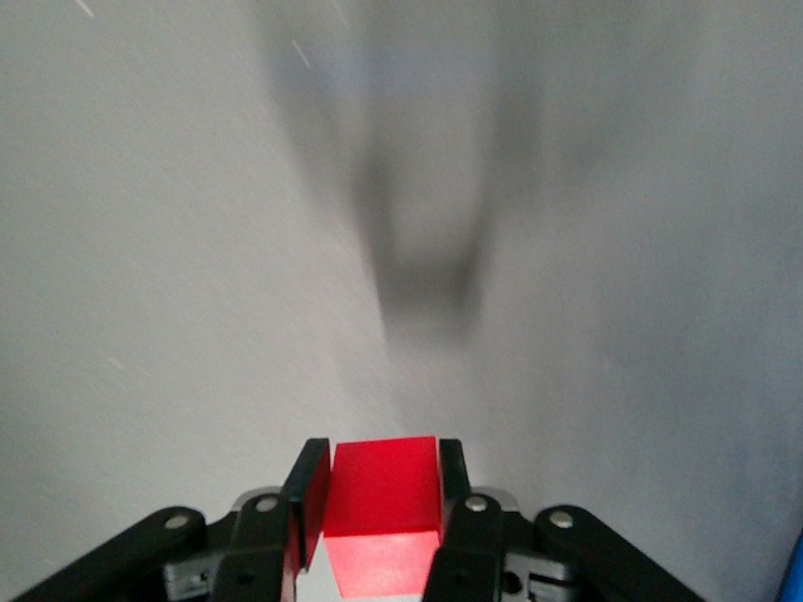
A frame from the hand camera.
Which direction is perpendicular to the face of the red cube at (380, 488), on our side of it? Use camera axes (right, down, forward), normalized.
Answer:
[-0.04, -0.83, -0.55]
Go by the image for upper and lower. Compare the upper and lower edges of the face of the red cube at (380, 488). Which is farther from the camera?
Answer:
upper
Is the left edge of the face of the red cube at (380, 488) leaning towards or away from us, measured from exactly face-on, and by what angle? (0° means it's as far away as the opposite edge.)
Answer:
away by 5°
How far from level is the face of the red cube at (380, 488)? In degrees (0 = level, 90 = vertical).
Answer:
86°
